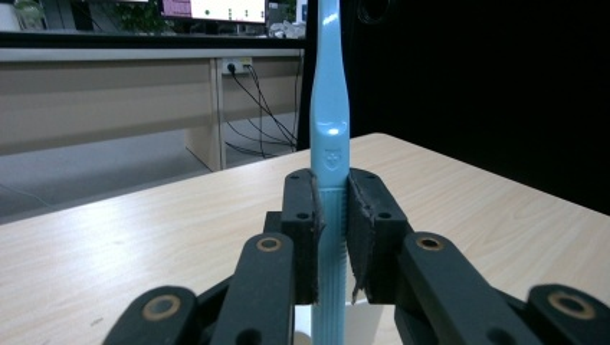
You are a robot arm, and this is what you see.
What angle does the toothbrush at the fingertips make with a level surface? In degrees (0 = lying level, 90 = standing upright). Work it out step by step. Ends: lower (333, 344); upper (329, 0)
Axis, upper to lower (right, down, forward): (0.02, 0.99, 0.13)
Up: (0.07, -0.90, -0.44)
Result: 71 deg
